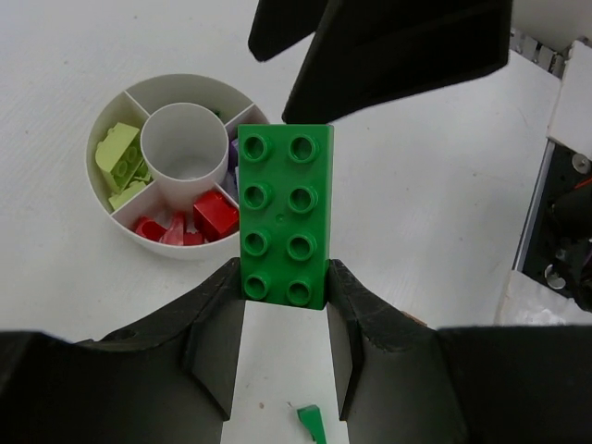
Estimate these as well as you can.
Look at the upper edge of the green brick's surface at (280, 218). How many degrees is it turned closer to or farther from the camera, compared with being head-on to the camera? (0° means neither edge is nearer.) Closer by 8°.
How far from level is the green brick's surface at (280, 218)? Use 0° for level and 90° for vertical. 32°.
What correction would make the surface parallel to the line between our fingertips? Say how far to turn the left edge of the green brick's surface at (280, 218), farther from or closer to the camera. Turn it closer to the camera by 10°.
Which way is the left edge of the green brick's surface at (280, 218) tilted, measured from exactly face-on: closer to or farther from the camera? Farther.
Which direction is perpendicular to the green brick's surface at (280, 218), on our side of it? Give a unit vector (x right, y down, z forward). [-0.18, 0.15, -0.97]
